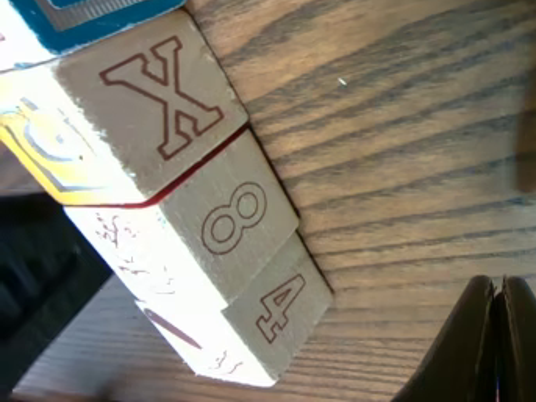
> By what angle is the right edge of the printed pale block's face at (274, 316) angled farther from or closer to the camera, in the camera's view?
46 degrees farther.
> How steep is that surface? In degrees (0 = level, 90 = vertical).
88 degrees.
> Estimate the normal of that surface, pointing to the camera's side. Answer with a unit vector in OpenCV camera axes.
[0.70, 0.00, -0.71]
